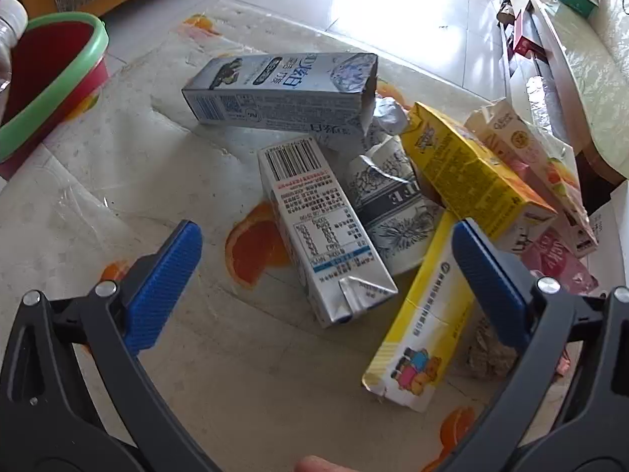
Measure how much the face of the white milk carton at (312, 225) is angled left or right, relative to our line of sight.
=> 5° right
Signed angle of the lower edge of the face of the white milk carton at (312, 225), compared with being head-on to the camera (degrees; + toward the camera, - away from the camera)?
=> 23
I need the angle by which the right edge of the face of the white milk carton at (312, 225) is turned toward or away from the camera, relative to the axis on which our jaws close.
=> 7° away
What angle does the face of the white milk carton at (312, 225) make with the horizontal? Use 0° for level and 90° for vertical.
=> 2°
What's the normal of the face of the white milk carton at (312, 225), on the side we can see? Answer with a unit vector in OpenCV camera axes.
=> [0.08, -0.35, -0.93]
